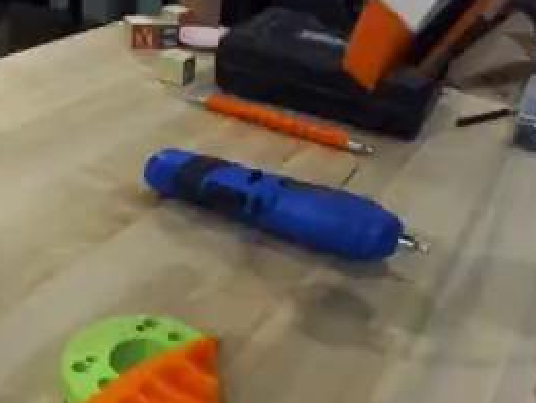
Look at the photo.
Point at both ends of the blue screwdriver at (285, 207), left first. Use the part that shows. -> (146, 164) and (427, 250)
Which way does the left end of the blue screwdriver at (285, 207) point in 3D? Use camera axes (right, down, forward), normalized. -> x=-0.91, y=-0.28, z=0.31
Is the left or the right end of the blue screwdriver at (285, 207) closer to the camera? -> right
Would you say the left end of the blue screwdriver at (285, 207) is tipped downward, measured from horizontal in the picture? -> no
